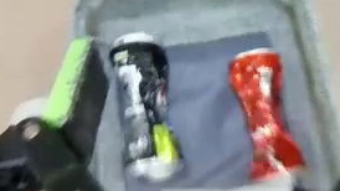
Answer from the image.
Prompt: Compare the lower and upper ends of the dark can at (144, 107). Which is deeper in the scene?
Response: Upper

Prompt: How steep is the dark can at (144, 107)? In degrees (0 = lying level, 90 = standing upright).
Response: 0 deg

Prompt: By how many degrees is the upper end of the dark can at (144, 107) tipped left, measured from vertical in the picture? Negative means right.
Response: 7

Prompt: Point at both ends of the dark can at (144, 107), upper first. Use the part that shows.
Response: (135, 33) and (154, 181)

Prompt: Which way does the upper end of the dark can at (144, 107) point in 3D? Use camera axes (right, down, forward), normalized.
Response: x=-0.13, y=-0.92, z=0.38

